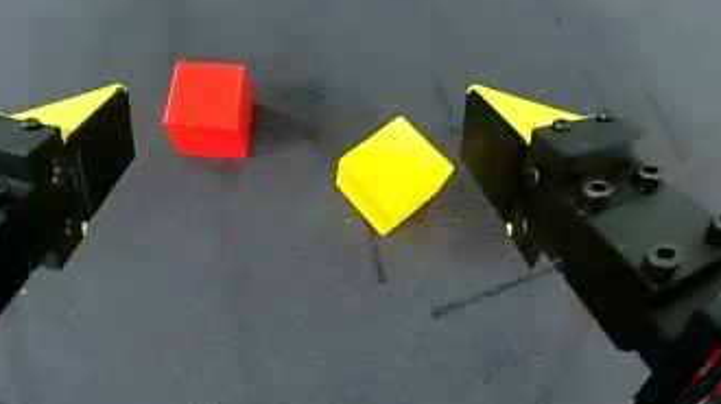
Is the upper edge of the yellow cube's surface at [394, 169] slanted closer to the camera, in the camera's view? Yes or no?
no
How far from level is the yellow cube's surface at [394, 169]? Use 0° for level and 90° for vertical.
1°
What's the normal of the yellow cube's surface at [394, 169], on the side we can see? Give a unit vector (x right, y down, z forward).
x=0.07, y=-0.28, z=-0.96
